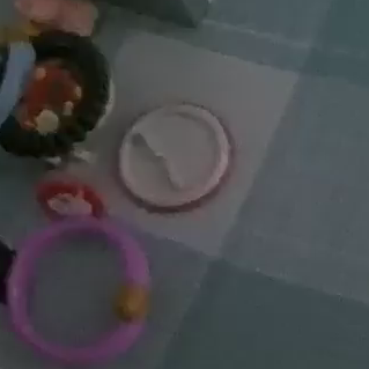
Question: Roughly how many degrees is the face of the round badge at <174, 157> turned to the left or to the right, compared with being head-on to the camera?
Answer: left by 19°

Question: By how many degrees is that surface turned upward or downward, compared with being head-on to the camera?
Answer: up by 22°

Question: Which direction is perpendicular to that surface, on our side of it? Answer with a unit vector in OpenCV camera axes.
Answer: [-0.30, -0.32, -0.90]

